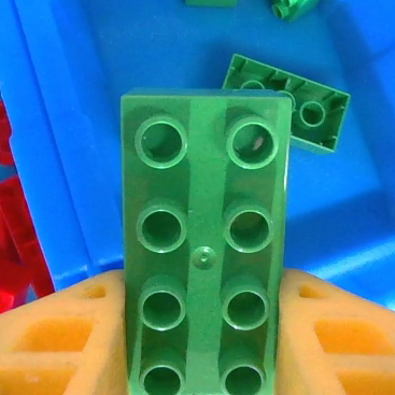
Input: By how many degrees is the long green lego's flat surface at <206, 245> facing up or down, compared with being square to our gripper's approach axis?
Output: up by 23°
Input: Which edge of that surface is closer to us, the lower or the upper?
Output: the upper edge
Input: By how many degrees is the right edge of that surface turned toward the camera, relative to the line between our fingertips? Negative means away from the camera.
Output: 0
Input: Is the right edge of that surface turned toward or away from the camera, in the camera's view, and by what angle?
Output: 0°
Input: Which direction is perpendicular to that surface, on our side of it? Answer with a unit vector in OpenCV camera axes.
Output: x=-0.02, y=0.25, z=-0.97
